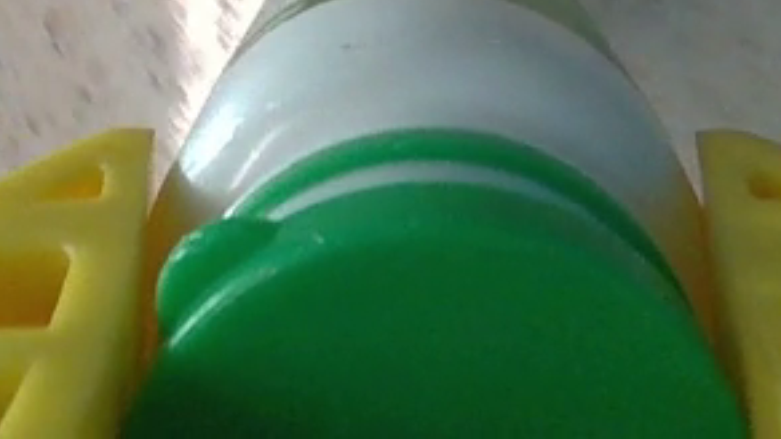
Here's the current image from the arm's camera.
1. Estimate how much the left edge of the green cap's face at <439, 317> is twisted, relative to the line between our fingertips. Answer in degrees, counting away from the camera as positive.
0
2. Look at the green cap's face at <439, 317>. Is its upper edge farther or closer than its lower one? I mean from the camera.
closer
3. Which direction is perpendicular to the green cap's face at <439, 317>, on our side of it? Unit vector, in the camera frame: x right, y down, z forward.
[-0.03, 0.41, -0.91]
